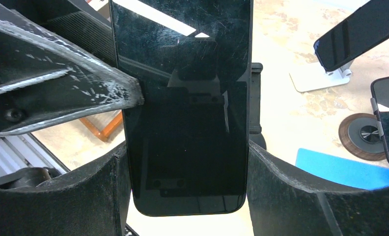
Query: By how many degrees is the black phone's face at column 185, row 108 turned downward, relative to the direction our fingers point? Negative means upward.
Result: -36
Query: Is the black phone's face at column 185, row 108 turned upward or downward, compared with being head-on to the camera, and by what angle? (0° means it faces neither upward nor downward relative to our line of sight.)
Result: 12° down
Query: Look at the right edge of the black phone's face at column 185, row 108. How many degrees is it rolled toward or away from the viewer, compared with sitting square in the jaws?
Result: 1° away
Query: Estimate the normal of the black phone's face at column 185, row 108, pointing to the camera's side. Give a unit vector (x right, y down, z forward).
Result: x=0.03, y=0.25, z=-0.97
